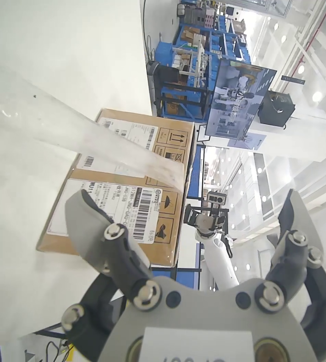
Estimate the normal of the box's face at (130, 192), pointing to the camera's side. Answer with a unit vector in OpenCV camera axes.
(-0.06, -0.44, -0.90)
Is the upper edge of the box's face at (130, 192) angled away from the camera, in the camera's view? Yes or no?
Yes.
